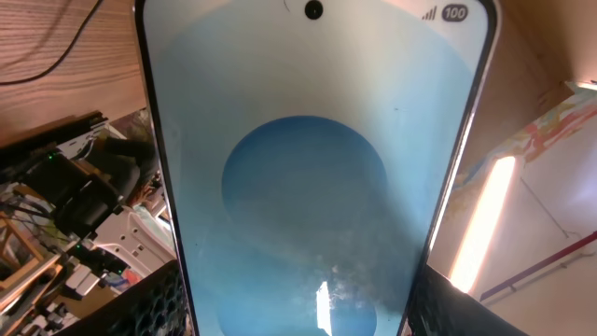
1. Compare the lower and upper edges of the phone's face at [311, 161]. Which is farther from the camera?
The lower edge
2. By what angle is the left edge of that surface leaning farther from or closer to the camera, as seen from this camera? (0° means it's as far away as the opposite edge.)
0 degrees
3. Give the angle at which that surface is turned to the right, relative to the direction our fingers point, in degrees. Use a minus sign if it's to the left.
-2
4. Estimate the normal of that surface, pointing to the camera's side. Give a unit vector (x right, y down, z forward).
[-0.04, 0.44, -0.90]
